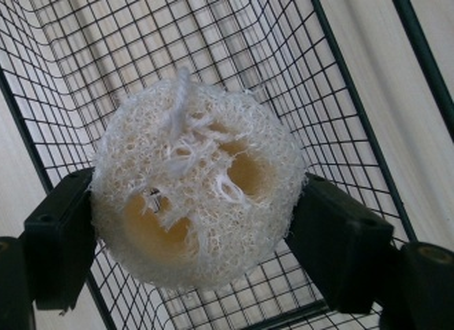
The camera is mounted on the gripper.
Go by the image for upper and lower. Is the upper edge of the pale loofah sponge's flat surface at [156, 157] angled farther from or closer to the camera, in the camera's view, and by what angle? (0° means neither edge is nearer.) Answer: 13 degrees closer
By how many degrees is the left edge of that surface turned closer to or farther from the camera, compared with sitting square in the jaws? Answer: 1 degree farther
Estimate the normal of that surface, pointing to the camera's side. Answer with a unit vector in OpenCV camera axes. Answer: (0.20, 0.25, -0.95)
